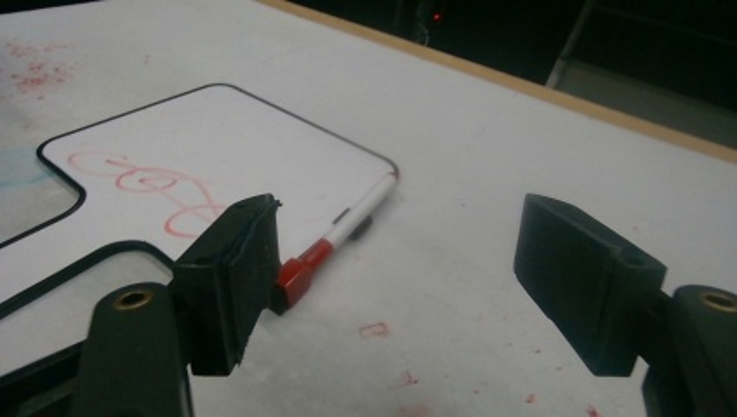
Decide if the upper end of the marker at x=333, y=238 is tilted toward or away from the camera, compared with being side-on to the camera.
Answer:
Away from the camera
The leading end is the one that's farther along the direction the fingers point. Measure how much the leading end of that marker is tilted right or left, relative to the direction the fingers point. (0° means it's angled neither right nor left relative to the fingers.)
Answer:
Right by 32°
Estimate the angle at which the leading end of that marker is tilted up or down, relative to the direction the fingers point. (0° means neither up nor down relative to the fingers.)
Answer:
Up by 20°
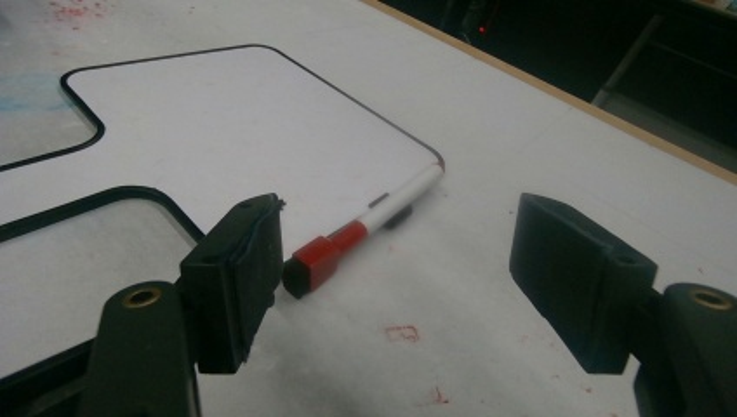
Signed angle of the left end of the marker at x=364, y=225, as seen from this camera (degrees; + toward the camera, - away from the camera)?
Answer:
44
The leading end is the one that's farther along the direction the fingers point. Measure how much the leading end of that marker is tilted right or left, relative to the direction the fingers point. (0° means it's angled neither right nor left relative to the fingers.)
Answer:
Right by 39°
